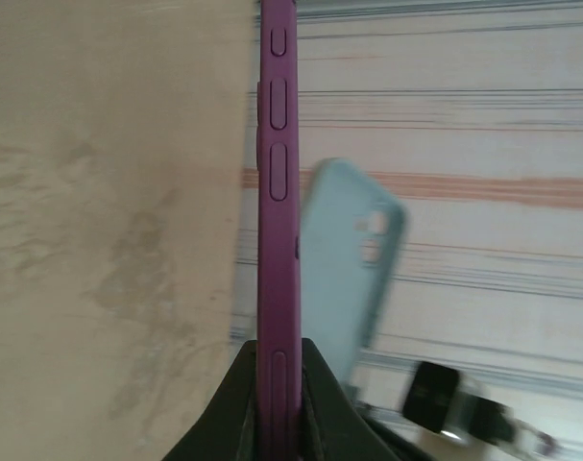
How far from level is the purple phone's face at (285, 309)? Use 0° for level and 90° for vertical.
69°
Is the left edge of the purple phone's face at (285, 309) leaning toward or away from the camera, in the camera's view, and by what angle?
9° toward the camera
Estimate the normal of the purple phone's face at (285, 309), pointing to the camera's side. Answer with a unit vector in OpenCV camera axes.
(0.17, -0.14, -0.98)
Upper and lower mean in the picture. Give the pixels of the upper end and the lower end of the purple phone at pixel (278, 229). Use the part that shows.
(277, 0) and (279, 460)
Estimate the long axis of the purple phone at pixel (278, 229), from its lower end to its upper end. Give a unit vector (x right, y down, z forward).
(-0.01, -0.99, 0.15)
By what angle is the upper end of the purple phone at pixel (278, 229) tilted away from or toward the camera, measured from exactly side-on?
12° away from the camera
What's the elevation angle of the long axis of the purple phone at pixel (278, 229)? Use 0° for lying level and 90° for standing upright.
7°
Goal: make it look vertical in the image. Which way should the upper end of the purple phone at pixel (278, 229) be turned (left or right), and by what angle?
0°
